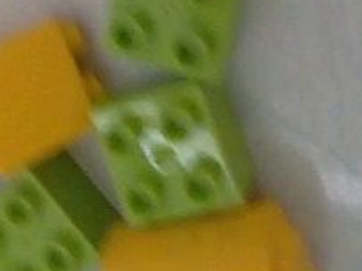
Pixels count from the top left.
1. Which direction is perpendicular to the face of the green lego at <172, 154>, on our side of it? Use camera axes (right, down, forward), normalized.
(-0.22, 0.36, -0.91)
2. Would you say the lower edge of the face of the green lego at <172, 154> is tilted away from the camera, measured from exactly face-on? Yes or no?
Yes
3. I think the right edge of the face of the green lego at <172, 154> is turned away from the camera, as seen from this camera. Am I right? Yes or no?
No
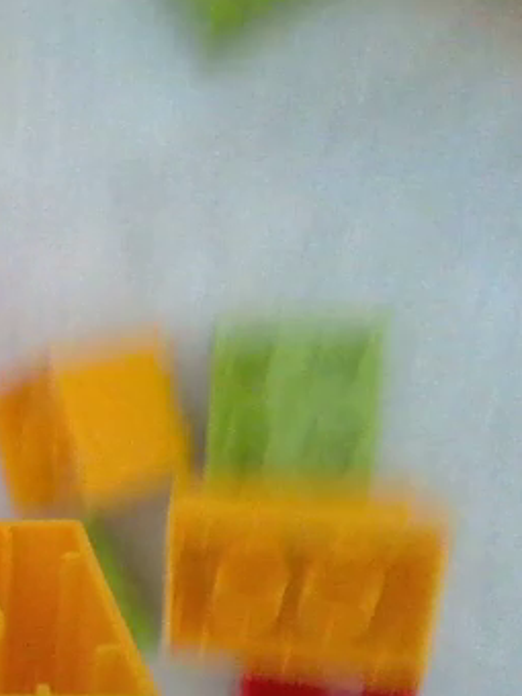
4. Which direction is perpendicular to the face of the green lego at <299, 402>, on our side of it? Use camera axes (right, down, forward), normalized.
(0.10, -0.05, -0.99)
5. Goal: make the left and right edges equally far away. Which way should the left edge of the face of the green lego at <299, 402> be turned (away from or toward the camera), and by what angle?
Turn it away from the camera by 8°
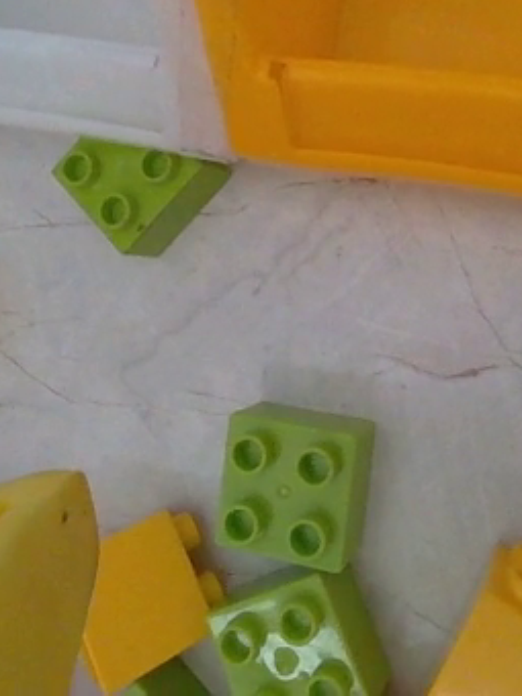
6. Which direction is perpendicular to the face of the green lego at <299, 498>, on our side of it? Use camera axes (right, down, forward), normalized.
(-0.36, 0.05, -0.93)
